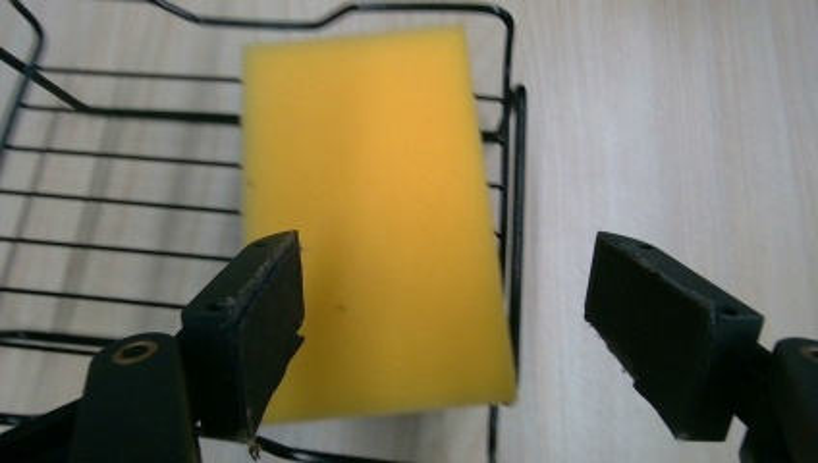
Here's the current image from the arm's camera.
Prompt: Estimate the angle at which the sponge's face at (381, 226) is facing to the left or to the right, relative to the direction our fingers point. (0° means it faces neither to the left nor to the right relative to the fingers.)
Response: To the left by 4°

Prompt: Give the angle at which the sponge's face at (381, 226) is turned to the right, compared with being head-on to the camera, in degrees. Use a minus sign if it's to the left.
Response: -7

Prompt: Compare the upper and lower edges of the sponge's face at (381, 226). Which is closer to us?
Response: The lower edge

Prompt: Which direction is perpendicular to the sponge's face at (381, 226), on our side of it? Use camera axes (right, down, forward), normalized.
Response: [-0.06, -0.21, -0.97]

